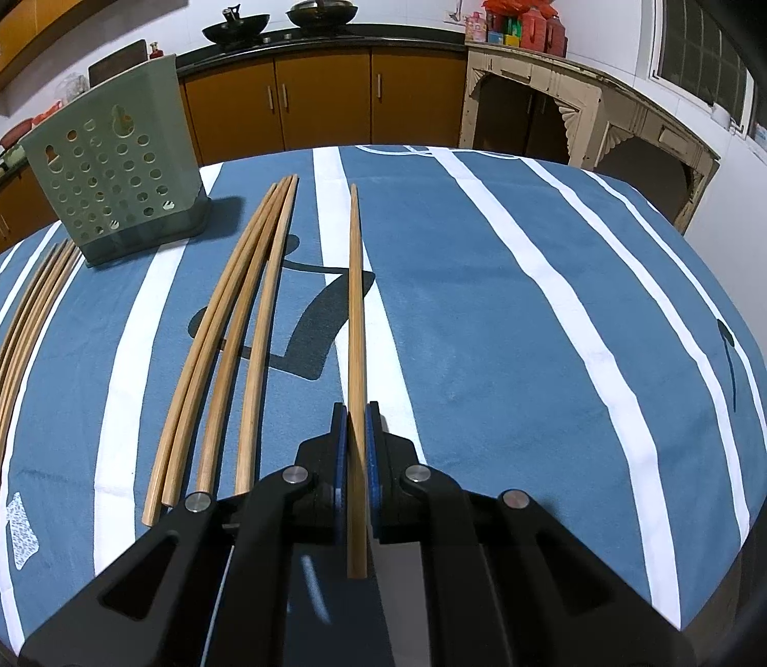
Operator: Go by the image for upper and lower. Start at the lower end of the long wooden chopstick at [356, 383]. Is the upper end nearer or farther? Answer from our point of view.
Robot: farther
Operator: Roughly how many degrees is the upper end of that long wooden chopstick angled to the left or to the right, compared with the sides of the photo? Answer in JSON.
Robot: {"direction": "left", "degrees": 1}
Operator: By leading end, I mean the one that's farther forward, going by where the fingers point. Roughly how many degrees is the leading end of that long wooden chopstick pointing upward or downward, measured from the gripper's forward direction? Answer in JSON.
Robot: {"direction": "up", "degrees": 37}
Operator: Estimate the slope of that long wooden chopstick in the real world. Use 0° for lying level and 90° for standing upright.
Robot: 1 deg
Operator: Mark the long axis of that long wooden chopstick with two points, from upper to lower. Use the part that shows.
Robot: [354, 184] and [358, 578]
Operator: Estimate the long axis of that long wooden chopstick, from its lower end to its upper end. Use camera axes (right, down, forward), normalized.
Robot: (-0.06, -0.79, 0.61)
